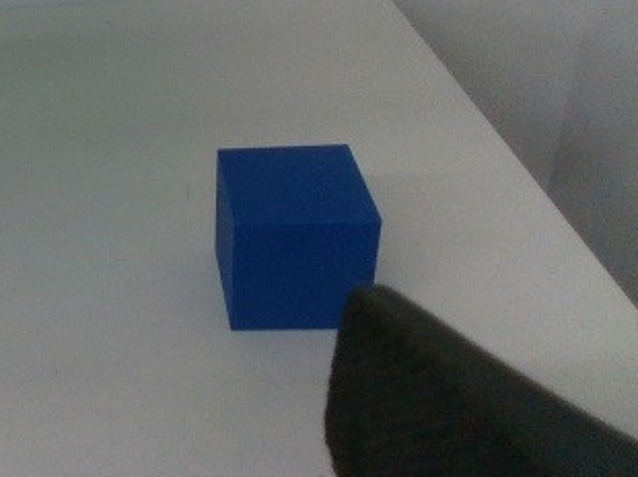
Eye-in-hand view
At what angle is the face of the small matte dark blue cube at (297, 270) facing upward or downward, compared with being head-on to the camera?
40 degrees downward.
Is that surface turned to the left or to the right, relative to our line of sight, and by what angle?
13 degrees to the right.
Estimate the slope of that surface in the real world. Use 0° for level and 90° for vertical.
89 degrees.
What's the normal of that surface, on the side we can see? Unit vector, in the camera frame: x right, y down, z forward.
x=0.20, y=0.61, z=-0.77
